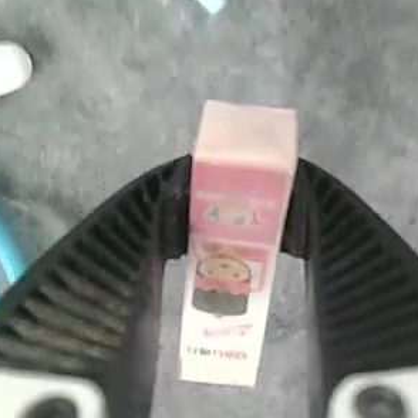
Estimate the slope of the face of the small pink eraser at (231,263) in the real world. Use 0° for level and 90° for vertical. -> 20°
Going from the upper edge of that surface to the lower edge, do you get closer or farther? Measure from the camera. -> farther
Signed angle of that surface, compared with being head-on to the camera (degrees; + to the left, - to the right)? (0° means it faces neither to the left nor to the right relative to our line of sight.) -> 5
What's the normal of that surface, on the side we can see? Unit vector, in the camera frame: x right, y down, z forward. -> x=-0.08, y=0.71, z=-0.70
